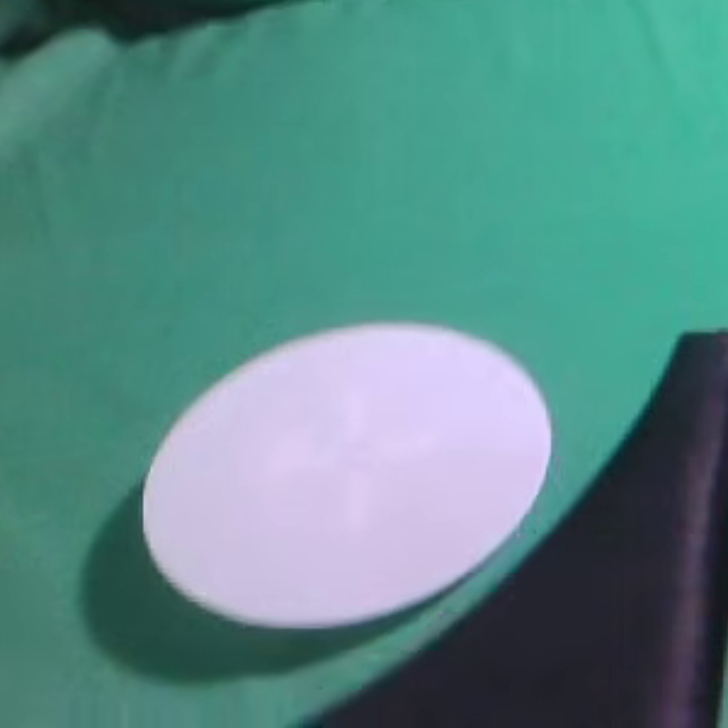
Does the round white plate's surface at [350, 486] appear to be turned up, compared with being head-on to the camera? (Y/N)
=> Y
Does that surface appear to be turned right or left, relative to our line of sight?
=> Left.
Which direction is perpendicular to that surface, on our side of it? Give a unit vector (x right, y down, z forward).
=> [-0.19, -0.74, -0.65]
